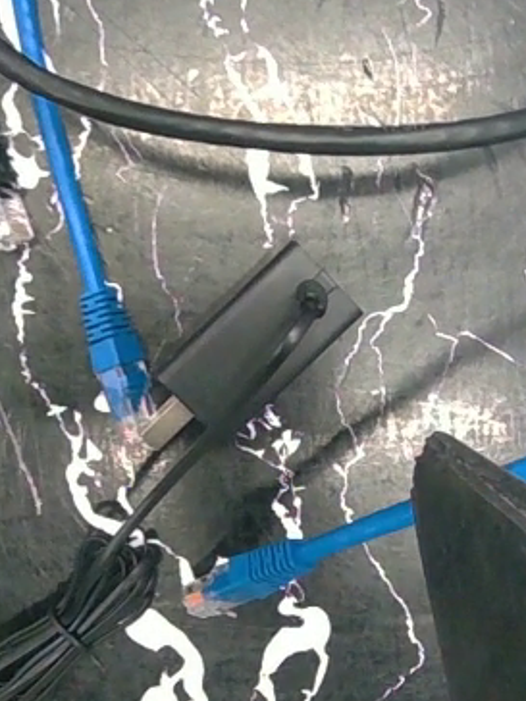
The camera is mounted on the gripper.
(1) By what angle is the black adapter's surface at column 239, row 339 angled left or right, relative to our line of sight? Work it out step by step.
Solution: Normal (right, down, forward): x=0.01, y=0.08, z=-1.00
Result: Left by 1°.
